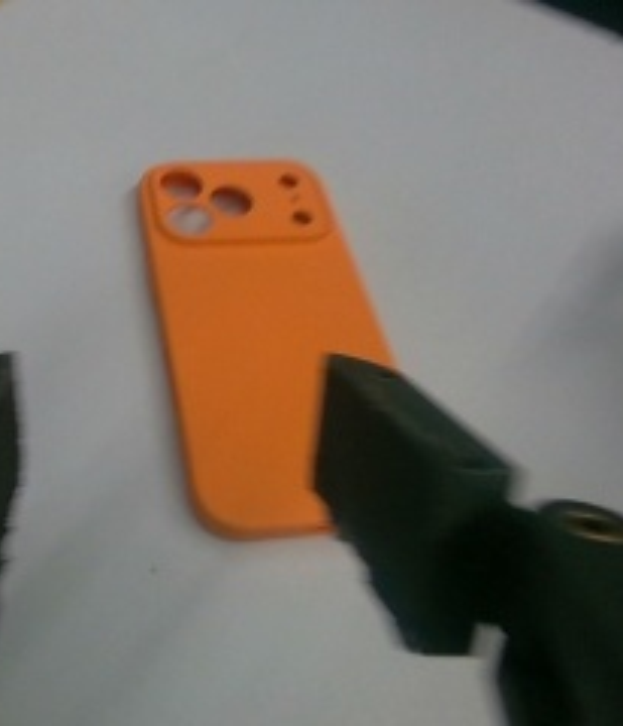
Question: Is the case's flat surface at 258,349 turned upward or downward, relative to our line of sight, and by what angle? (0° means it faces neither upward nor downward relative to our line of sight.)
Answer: 34 degrees up

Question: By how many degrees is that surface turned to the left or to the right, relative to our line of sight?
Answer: 16 degrees right

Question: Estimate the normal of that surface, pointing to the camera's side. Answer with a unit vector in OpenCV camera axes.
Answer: [0.30, -0.53, -0.79]

